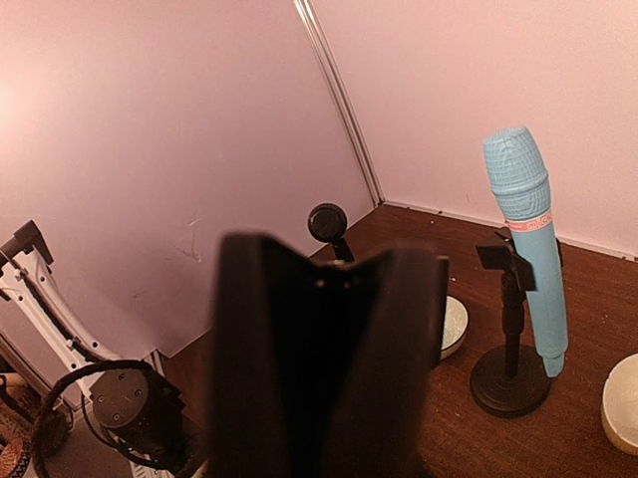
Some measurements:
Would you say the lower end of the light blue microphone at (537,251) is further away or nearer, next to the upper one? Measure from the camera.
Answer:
further away
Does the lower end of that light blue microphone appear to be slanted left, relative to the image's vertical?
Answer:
no
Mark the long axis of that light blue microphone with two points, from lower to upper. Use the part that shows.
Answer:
(555,376) and (501,131)
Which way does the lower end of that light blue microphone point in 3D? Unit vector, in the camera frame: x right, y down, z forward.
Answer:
[0.46, 0.85, 0.26]
